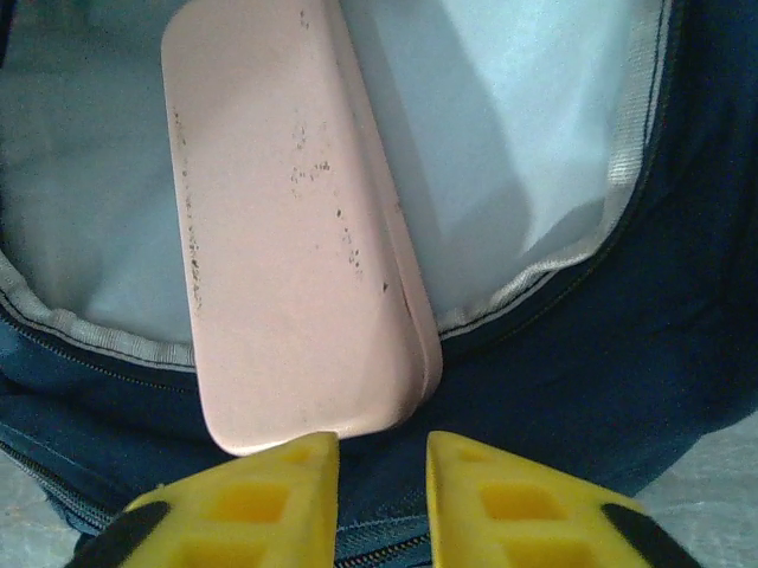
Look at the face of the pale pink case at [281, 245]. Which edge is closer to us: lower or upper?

Lower

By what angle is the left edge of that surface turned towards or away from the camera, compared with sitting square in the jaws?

22° away

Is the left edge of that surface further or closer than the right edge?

Further

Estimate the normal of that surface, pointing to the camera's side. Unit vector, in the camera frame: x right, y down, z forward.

x=-0.38, y=-0.11, z=-0.92

